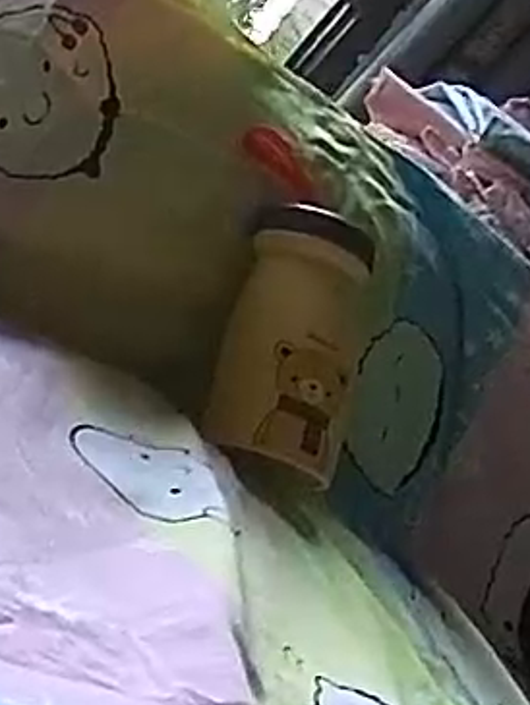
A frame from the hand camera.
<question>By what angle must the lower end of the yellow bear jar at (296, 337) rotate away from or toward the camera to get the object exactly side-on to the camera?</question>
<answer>Turn it 23 degrees away from the camera</answer>
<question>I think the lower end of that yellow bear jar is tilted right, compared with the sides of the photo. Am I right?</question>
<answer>No</answer>
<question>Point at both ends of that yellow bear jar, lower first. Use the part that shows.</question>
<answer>(264, 470) and (324, 204)</answer>
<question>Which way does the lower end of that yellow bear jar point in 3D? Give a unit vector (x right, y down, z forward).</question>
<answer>[-0.25, 0.90, -0.36]</answer>
